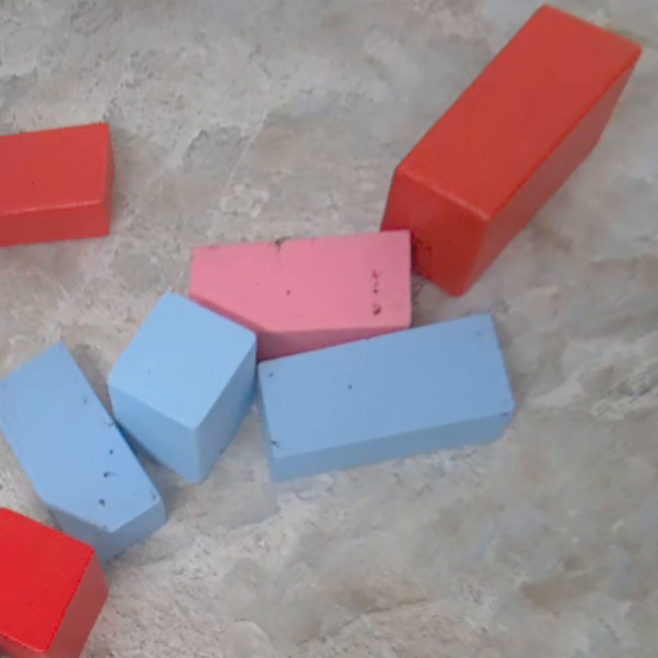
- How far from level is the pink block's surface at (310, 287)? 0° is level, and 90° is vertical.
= 3 degrees.
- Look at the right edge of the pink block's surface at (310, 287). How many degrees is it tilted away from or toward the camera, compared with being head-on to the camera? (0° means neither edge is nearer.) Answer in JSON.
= {"direction": "away", "degrees": 1}
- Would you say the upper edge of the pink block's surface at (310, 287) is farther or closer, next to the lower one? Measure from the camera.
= Farther.
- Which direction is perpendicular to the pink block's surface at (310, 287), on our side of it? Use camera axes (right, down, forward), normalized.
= x=0.04, y=-0.55, z=-0.83
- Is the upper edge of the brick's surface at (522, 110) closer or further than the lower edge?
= Further.
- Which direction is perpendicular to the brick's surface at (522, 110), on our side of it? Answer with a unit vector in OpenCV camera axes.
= x=0.08, y=-0.57, z=-0.82
